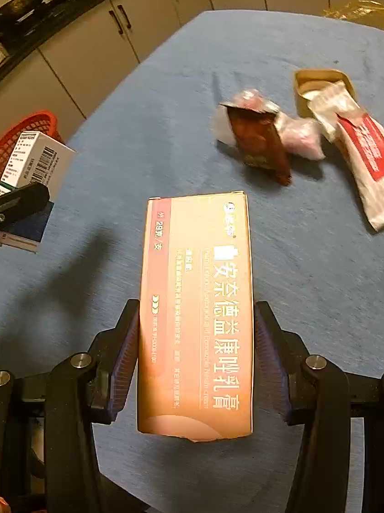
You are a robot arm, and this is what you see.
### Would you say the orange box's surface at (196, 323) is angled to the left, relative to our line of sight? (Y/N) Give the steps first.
Normal (right, down, forward): [-0.16, -0.29, -0.94]
Result: Y

